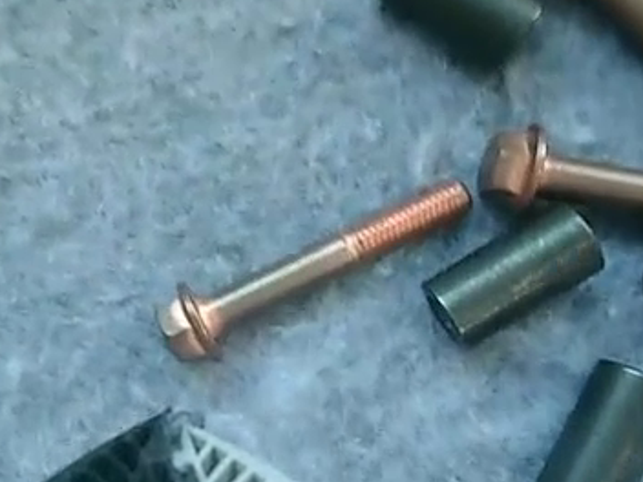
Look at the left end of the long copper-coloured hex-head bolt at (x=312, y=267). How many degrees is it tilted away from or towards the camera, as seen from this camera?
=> 7 degrees towards
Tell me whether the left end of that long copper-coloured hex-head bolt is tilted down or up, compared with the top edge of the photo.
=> down
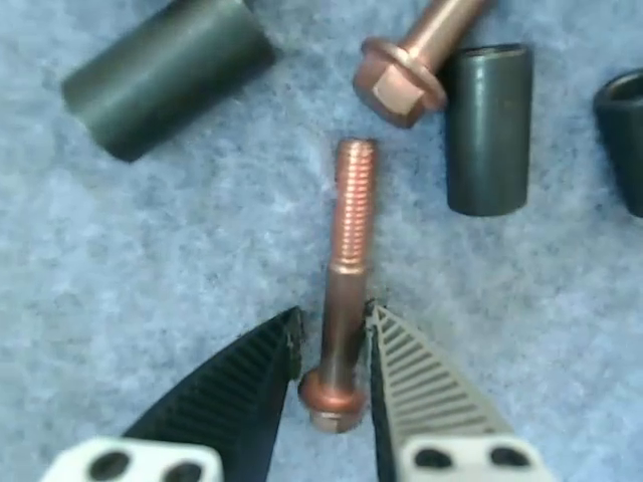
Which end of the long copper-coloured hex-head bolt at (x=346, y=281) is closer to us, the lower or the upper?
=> upper
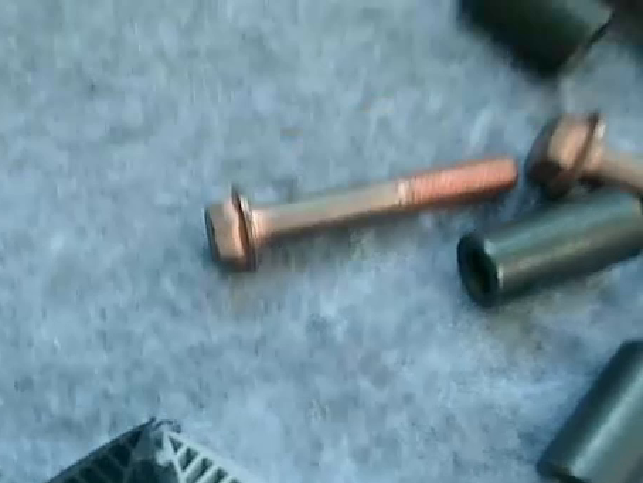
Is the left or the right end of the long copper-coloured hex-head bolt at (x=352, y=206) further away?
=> right
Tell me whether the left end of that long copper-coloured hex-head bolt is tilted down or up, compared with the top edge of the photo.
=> down
